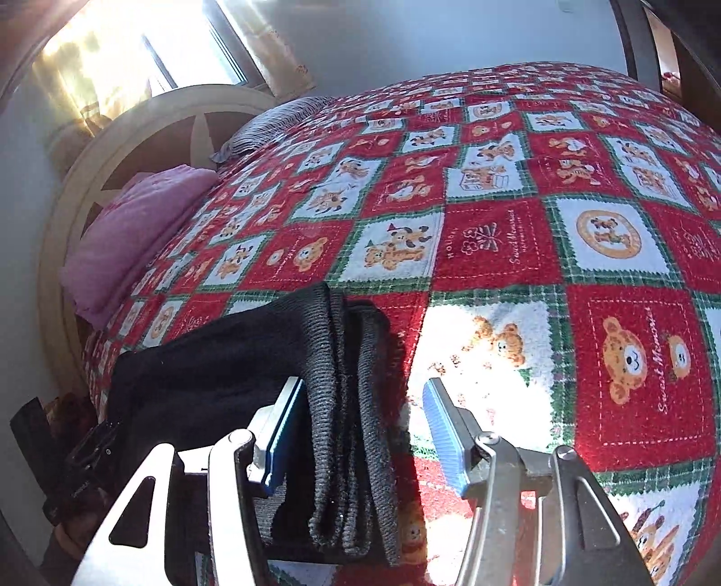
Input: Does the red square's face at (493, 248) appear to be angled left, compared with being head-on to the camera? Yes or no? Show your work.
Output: Normal (right, down, forward): [-0.43, -0.64, -0.63]
Result: yes
